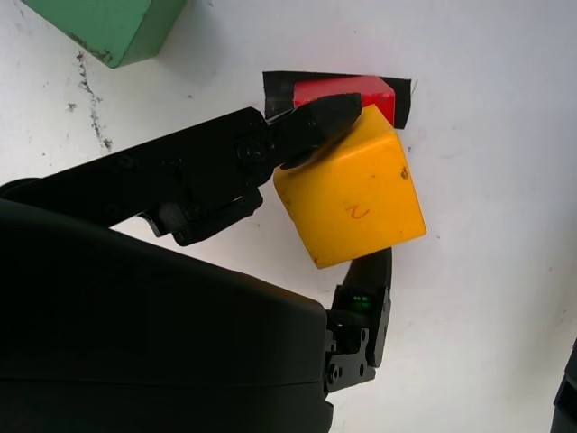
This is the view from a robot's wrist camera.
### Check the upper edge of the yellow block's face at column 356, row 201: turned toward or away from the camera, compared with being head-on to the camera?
toward

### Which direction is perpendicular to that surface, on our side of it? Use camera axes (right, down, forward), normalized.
[-0.06, 0.53, -0.85]

